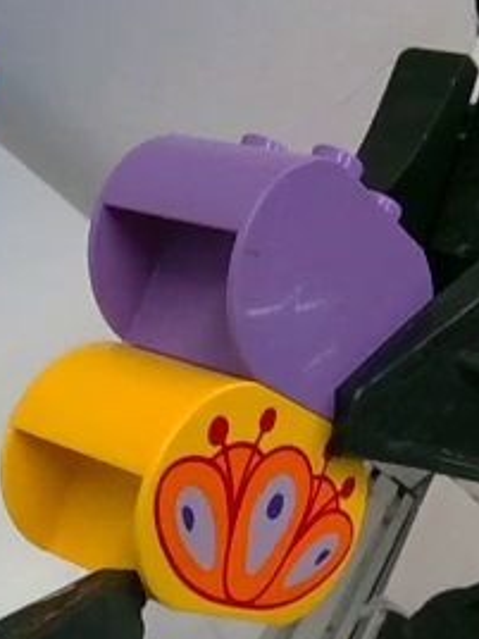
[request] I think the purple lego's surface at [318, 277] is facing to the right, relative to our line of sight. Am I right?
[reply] Yes
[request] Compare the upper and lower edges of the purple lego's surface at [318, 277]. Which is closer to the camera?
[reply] Upper
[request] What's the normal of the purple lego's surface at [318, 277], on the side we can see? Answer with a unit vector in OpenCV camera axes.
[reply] x=0.73, y=0.20, z=-0.65
